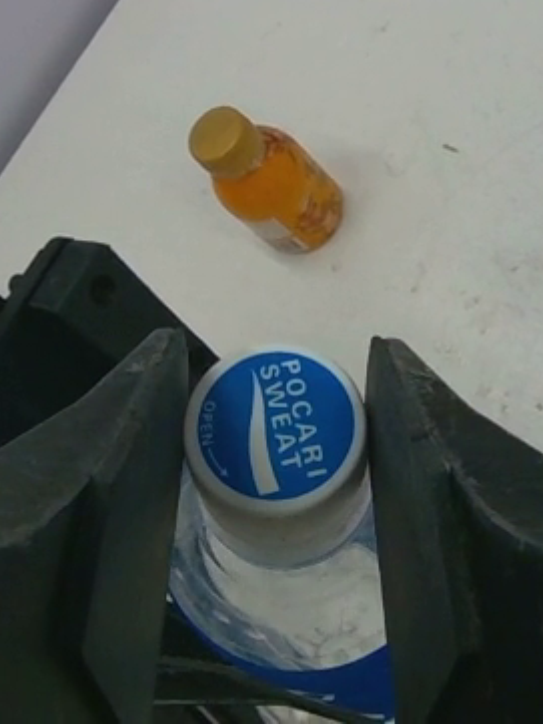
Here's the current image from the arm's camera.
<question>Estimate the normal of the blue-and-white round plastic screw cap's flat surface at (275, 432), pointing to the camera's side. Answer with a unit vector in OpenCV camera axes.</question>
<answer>x=-0.07, y=-0.36, z=-0.93</answer>
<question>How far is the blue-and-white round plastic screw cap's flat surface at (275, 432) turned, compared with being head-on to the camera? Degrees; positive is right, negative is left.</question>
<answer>-4</answer>
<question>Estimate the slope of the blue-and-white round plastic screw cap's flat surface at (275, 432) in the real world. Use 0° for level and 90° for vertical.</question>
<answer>25°</answer>
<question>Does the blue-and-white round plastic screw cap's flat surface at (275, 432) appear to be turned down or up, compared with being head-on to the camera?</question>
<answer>up</answer>
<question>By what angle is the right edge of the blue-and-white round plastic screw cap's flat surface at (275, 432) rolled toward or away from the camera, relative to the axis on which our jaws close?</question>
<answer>toward the camera by 3°</answer>
